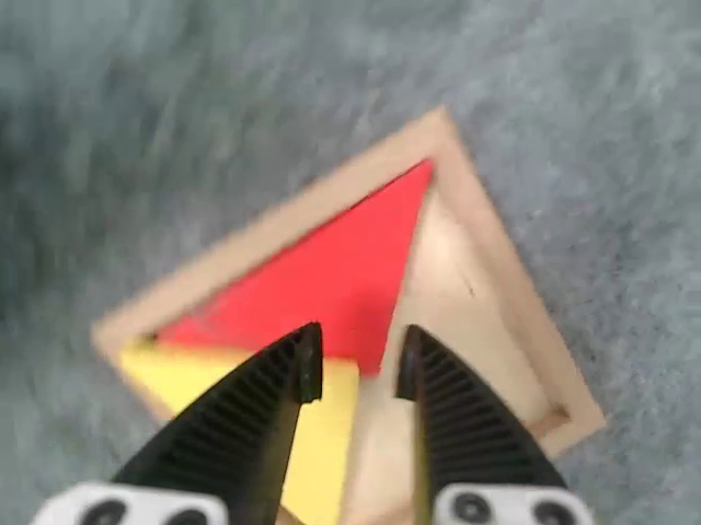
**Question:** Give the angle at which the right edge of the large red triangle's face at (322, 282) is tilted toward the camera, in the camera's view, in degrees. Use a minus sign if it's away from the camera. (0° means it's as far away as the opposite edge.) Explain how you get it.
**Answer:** Normal (right, down, forward): [0.07, 0.26, -0.96]
Result: -1

